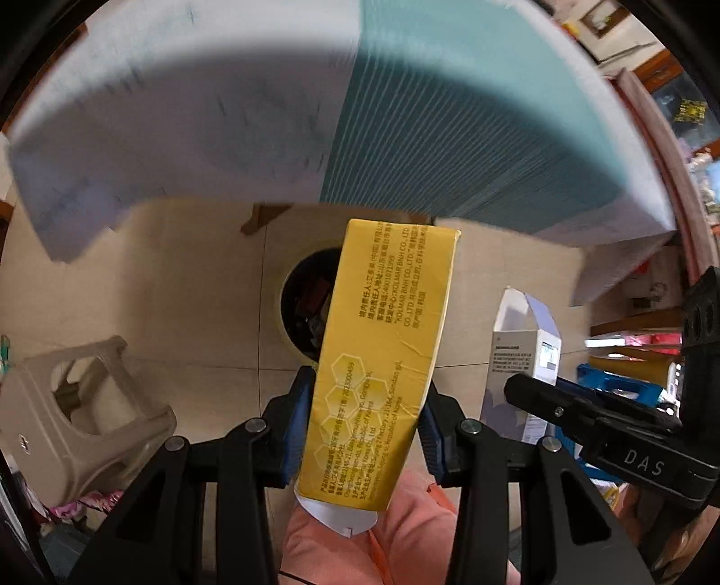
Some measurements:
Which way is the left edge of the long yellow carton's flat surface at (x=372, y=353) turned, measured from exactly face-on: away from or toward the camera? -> away from the camera
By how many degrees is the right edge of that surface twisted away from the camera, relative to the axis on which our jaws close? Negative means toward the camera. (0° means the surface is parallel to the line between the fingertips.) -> -12
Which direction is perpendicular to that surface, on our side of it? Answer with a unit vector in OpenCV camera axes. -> (-0.19, -0.14, -0.97)
